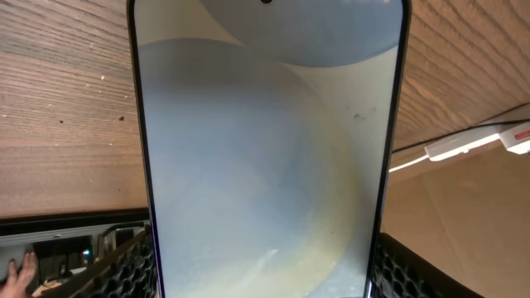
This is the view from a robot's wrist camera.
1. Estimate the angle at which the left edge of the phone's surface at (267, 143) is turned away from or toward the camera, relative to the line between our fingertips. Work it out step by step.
Normal (right, down, forward): (0.03, 0.28, -0.96)
Line between the fingertips: (1.00, 0.01, 0.00)
Result: toward the camera by 2 degrees
